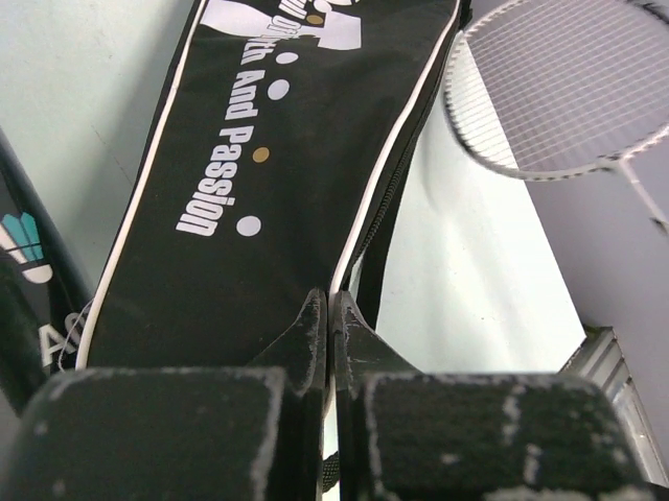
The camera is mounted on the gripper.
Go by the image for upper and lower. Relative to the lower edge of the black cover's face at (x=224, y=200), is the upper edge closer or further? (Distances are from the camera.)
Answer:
Further.
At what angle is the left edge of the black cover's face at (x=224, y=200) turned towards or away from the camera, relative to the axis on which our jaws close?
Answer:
Away by 5 degrees.
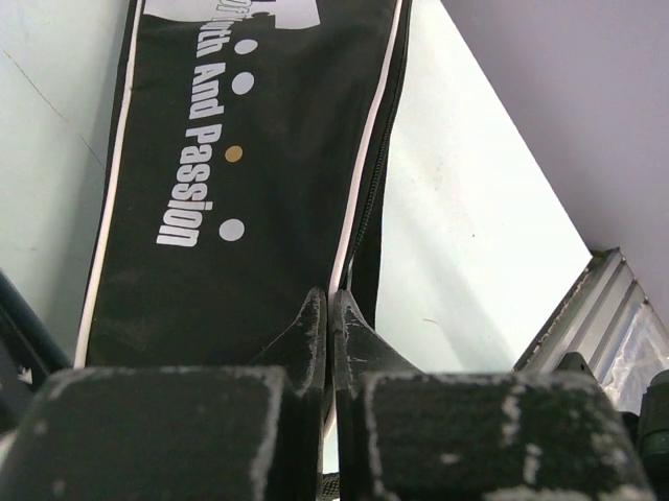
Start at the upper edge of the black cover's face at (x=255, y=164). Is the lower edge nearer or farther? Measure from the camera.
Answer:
Nearer.
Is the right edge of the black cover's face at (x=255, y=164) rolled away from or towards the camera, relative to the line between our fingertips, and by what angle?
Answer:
Towards by 10 degrees.
